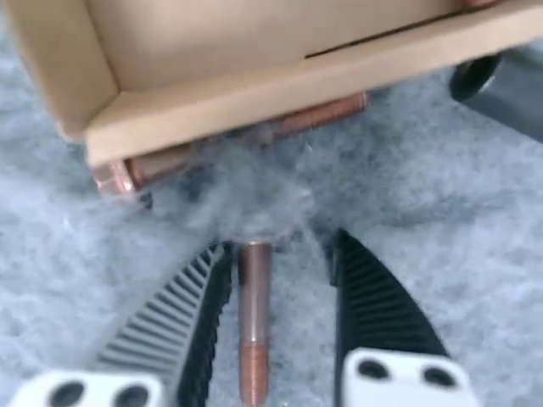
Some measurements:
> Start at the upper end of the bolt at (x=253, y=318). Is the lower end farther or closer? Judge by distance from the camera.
Farther.
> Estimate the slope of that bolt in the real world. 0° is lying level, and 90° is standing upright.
1 deg.
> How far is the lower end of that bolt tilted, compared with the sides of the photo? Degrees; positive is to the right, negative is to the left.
0
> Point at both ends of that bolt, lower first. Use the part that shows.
(x=253, y=406) and (x=253, y=241)
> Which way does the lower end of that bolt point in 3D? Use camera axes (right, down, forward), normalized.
x=-0.01, y=0.97, z=0.25
